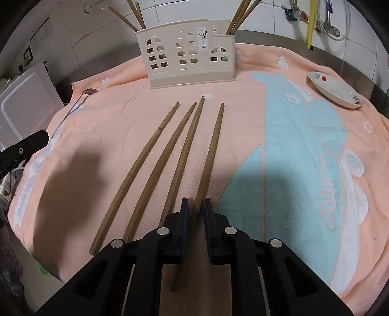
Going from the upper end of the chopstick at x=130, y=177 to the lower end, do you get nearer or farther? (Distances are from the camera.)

Nearer

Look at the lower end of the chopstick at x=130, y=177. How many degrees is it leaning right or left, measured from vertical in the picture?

30° left

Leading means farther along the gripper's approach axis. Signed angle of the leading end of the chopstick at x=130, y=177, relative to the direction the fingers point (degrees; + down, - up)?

-41

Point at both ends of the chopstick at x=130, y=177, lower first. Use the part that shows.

x=93, y=255 and x=179, y=103

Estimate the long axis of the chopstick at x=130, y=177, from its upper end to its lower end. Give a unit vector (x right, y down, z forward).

(-0.31, 0.76, -0.57)

